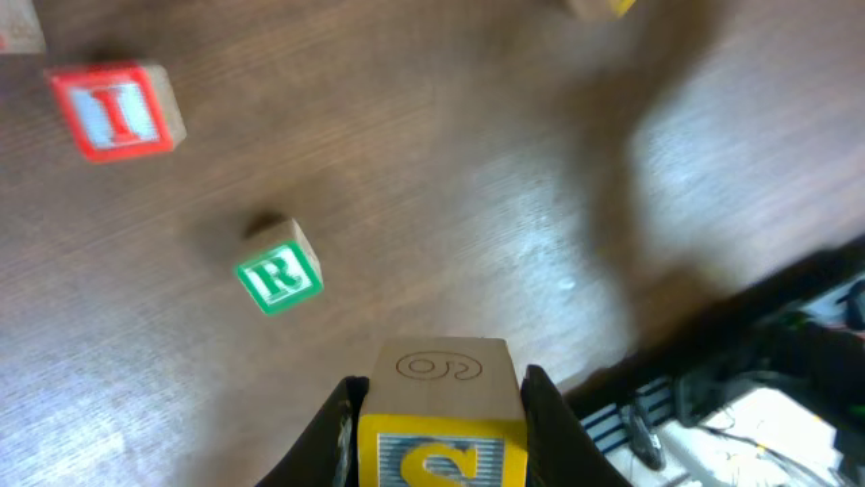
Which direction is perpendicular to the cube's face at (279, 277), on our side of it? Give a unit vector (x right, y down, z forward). x=0.29, y=0.41, z=-0.86
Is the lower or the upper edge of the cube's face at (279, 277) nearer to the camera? The upper edge
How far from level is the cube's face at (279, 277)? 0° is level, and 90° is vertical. 2 degrees
